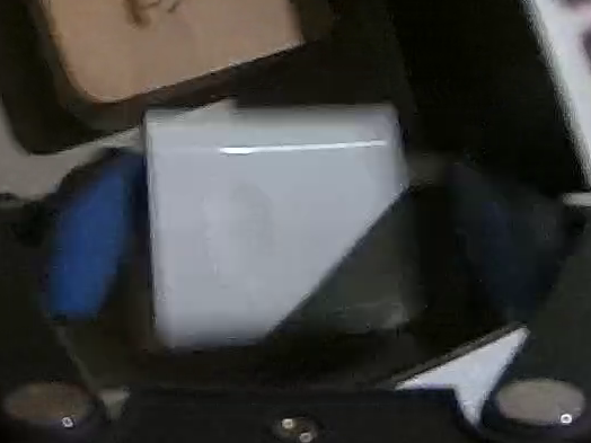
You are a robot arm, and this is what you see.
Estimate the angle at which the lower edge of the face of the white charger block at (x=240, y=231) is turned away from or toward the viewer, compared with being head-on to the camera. away from the viewer by 20 degrees
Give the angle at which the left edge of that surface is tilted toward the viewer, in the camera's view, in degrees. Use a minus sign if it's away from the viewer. -4
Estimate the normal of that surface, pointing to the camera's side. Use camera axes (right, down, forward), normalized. (-0.01, 0.33, -0.94)
